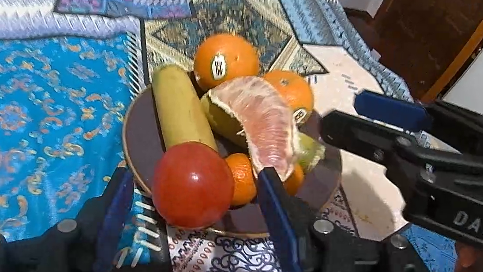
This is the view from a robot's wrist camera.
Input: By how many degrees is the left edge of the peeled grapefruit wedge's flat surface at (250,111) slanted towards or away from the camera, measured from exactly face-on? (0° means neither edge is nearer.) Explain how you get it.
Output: Normal (right, down, forward): (-0.20, -0.58, -0.79)
Result: 14 deg away from the camera
